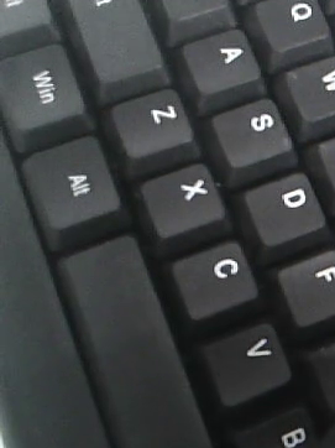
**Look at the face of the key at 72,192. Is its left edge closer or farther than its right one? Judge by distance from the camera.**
Farther

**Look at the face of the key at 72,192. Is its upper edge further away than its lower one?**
Yes

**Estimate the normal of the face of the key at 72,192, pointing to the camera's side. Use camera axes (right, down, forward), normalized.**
x=-0.30, y=-0.30, z=-0.91

